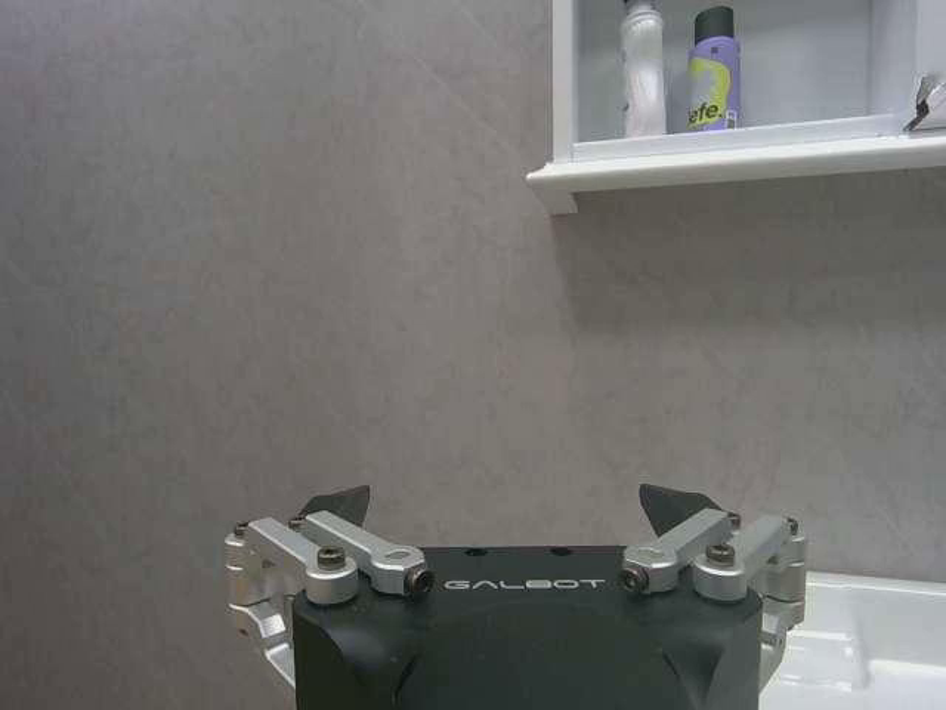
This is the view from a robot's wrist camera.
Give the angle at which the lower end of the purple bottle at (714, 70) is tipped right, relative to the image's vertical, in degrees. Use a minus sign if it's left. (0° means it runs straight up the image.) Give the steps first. Ends: lower (713, 130); upper (716, 6)
Result: -1
